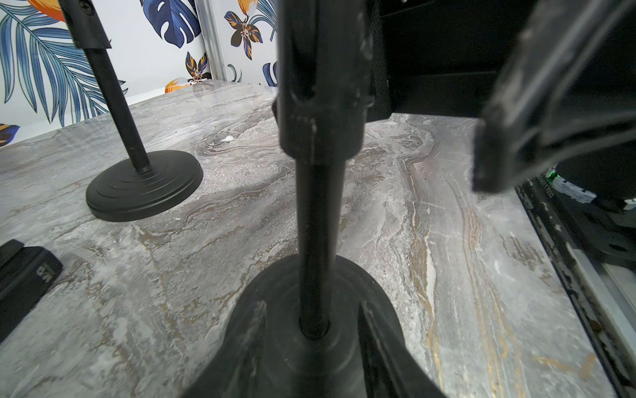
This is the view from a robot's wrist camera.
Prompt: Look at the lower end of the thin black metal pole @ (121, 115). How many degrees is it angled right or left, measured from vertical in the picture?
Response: Right by 21 degrees.

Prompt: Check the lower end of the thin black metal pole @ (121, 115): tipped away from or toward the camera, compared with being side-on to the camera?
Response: Away from the camera.

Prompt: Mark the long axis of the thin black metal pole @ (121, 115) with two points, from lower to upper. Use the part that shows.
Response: (143, 171) and (95, 48)

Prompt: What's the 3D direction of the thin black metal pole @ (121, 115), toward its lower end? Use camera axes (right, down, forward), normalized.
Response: [-0.01, 0.84, 0.54]

